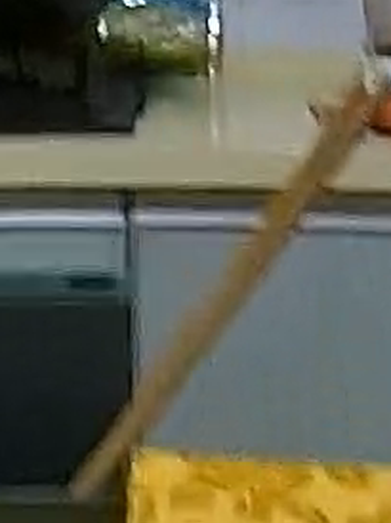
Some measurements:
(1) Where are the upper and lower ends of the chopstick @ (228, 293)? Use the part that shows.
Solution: (376, 84) and (75, 500)
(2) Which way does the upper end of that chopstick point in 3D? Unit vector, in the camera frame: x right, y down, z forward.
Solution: [0.59, -0.81, -0.02]
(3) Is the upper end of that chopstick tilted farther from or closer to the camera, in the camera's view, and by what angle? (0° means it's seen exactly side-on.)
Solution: 1 degree closer to the camera
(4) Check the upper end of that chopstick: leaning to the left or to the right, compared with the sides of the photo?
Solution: to the right
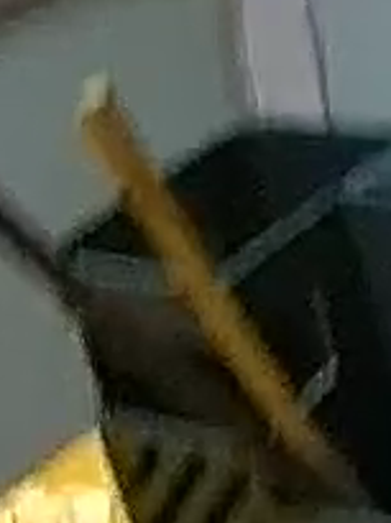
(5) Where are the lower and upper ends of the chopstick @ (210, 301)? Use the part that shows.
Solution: (351, 511) and (82, 85)
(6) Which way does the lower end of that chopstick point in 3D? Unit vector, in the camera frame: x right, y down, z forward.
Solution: [0.49, 0.74, 0.46]
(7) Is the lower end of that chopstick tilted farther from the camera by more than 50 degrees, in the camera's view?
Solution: no
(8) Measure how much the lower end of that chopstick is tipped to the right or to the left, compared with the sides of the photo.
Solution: 32 degrees to the right
